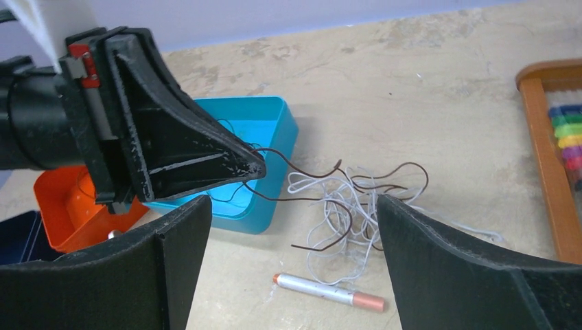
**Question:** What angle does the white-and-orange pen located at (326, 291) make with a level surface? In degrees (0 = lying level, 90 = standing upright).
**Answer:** 1 degree.

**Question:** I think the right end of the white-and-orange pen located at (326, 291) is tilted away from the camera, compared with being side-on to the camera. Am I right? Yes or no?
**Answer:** No.

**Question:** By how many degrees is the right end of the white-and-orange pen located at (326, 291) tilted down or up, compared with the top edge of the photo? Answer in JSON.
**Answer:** {"direction": "down", "degrees": 14}

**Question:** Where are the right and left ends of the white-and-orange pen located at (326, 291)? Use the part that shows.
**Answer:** (383, 305) and (273, 277)

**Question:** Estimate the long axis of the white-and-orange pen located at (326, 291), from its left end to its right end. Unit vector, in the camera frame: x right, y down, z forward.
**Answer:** [0.90, 0.07, -0.43]

